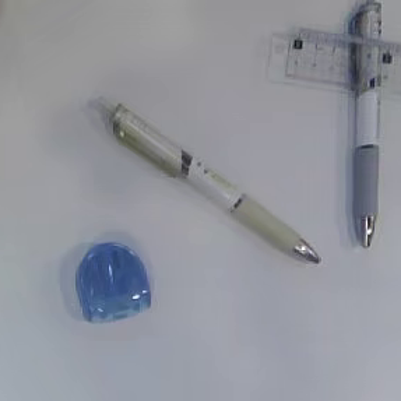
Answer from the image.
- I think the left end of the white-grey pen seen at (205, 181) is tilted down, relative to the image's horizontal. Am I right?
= No.
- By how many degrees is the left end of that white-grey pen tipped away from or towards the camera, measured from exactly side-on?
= Towards the camera by 3°.
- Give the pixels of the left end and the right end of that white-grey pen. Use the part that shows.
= (94, 105) and (320, 260)
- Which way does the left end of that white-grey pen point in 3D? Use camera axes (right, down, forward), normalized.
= x=-0.81, y=-0.58, z=-0.06
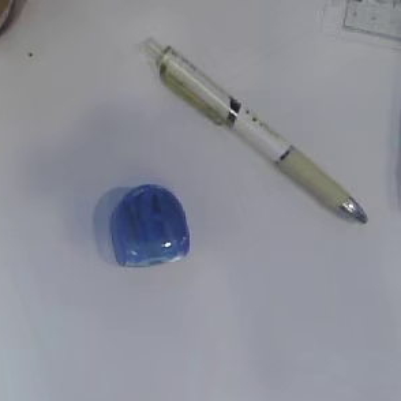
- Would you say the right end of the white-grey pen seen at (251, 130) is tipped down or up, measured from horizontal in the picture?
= Down.
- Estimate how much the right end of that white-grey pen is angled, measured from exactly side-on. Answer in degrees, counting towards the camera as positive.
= -3
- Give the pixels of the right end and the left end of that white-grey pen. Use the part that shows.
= (367, 220) and (142, 45)
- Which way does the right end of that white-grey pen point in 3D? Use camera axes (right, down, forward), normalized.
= x=0.76, y=0.65, z=0.06
